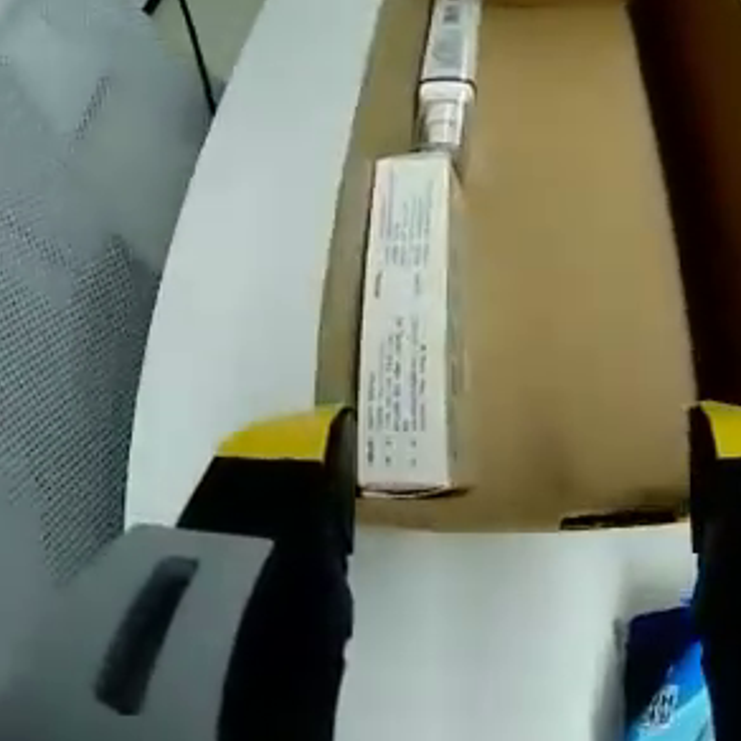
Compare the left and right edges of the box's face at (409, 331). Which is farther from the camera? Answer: Left.
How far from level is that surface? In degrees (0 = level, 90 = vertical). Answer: 3°.
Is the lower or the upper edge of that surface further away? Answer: Upper.
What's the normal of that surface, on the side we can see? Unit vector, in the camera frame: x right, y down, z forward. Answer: x=-0.23, y=-0.22, z=-0.95
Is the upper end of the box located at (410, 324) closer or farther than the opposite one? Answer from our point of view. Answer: Farther.
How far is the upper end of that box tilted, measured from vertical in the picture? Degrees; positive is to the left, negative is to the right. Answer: 0
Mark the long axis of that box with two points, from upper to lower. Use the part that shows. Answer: (414, 152) and (414, 496)
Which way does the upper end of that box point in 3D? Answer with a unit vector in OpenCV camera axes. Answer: x=0.03, y=-0.97, z=0.22
